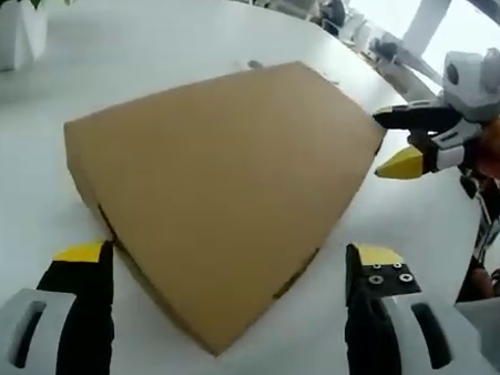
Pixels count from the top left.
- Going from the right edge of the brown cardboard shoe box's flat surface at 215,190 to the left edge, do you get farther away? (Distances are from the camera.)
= No
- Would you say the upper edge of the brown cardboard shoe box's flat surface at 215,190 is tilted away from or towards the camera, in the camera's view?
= Away from the camera
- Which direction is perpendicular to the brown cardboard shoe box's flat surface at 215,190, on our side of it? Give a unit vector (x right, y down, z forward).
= [0.34, -0.52, -0.78]
